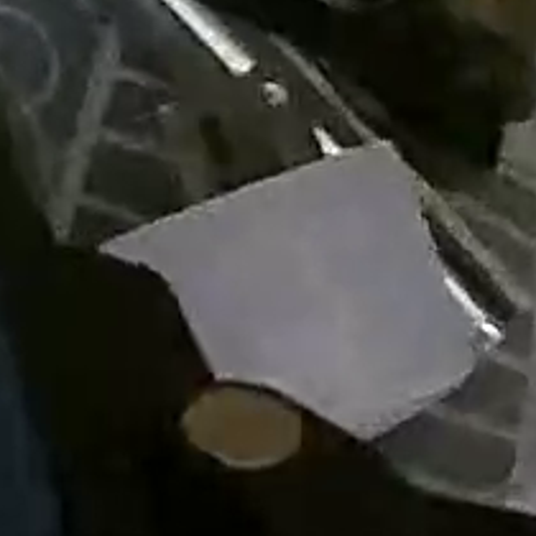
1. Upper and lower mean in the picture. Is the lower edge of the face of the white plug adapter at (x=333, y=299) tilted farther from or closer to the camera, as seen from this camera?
closer
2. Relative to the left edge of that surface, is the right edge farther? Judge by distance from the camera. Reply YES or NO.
YES
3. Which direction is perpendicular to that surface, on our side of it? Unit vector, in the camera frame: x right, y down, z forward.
(0.32, -0.37, -0.87)
